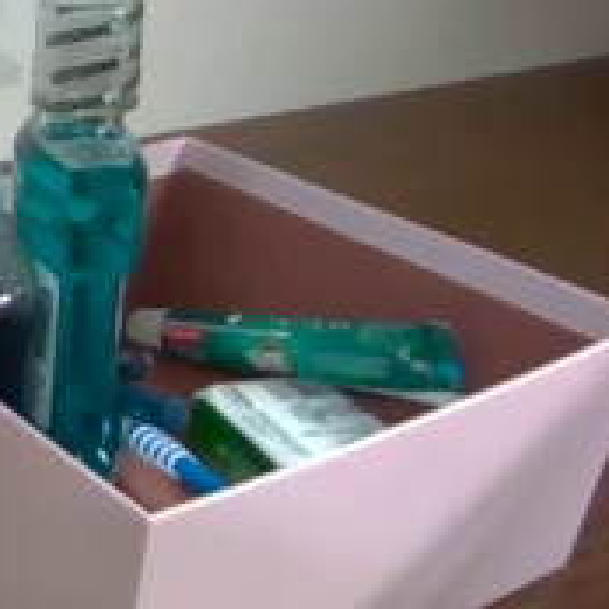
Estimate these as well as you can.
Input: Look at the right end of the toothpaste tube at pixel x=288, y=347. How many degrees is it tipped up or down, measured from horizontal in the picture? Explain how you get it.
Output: Ends: right x=466, y=369; left x=126, y=326
Result: Down by 7°.
